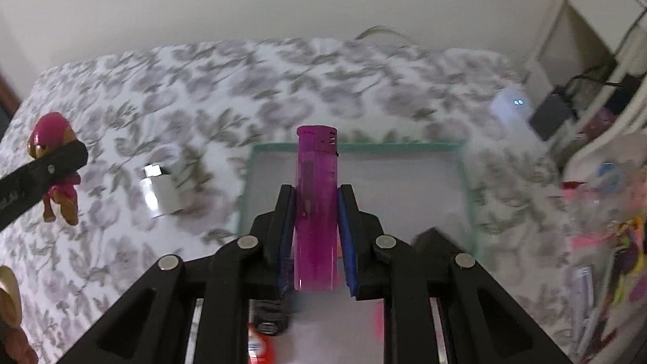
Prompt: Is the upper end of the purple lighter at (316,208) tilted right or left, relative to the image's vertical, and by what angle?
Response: 1° right

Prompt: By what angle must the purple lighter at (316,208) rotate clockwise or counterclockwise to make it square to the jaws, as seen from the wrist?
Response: turn it 1° counterclockwise

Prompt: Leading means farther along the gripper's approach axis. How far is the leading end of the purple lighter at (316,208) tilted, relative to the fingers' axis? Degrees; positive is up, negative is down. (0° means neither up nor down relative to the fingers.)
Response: 56

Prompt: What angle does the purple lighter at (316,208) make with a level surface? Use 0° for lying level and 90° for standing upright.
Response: 17°

